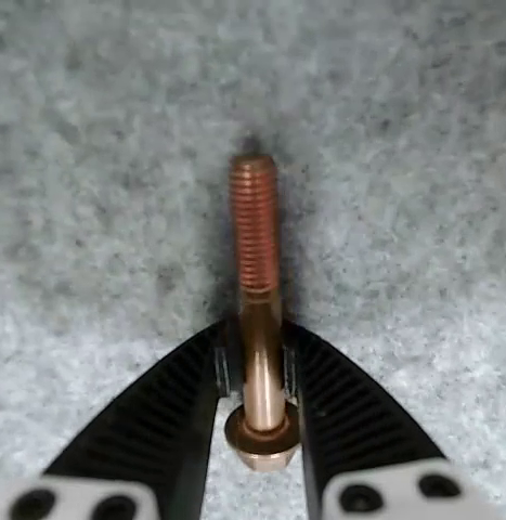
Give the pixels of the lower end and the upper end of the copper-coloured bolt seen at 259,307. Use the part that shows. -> 266,470 and 252,155
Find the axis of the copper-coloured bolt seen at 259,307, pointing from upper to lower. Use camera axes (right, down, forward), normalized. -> x=0.04, y=0.93, z=0.35
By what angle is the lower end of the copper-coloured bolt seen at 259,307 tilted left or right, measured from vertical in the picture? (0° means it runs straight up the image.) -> right by 2 deg
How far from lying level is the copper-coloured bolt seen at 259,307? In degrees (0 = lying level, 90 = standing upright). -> 4 deg
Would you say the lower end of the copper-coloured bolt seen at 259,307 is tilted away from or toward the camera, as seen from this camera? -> away
